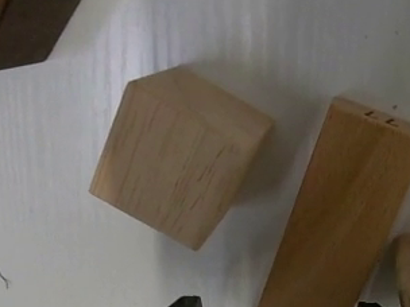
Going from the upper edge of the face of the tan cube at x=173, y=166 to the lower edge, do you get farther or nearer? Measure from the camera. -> Farther
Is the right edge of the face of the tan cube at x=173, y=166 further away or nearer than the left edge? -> Nearer
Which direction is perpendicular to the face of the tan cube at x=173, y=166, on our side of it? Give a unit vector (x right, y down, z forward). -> (-0.30, 0.25, -0.92)
